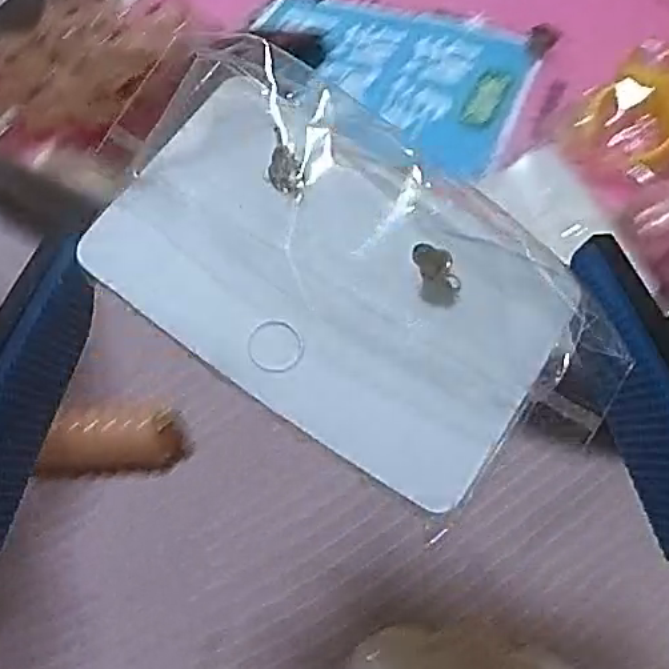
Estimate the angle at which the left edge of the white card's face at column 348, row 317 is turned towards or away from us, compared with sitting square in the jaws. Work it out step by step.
Normal (right, down, forward): x=0.04, y=-0.20, z=-0.98
Line between the fingertips: x=1.00, y=0.00, z=0.01
Result: 2° towards
